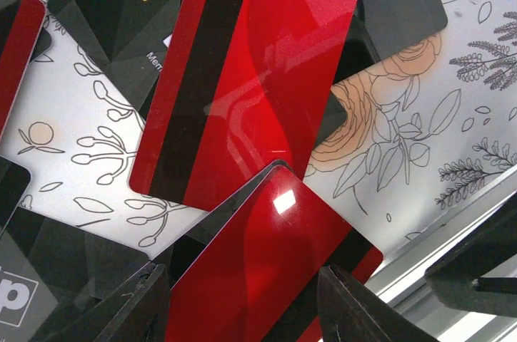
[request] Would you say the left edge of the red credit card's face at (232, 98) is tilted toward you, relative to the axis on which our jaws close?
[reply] yes
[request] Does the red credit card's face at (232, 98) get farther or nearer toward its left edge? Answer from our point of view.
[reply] nearer
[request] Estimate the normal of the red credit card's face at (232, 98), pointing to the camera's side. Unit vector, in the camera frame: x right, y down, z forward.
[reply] x=0.24, y=0.08, z=-0.97
